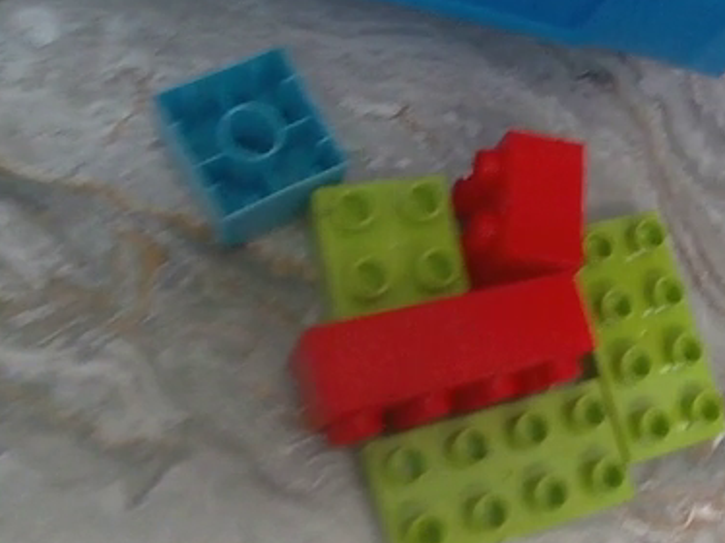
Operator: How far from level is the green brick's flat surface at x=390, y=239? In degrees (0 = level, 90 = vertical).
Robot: 2°
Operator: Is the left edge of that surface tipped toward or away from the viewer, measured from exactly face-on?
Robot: Toward the viewer
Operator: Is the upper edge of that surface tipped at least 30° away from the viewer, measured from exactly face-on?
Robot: No
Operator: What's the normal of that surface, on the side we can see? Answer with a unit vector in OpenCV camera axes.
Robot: x=0.16, y=-0.29, z=-0.94
